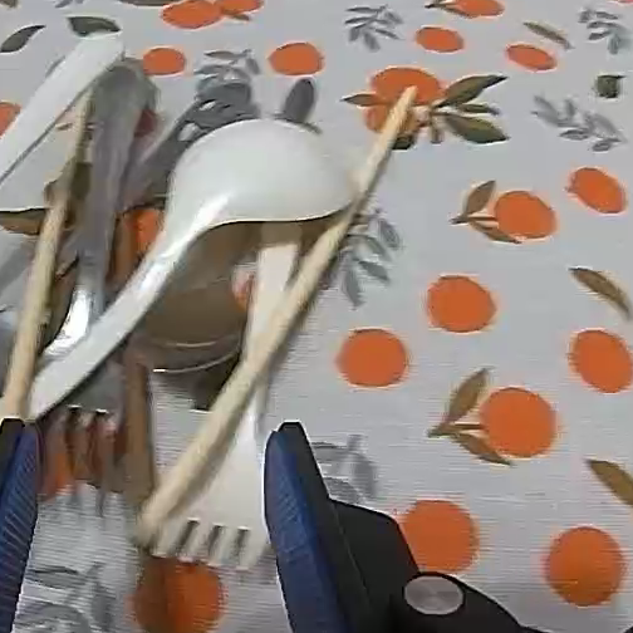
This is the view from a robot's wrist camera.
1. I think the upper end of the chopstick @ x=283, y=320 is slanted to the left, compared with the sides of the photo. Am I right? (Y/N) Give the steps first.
Ends: upper x=415, y=92; lower x=140, y=541
Result: N
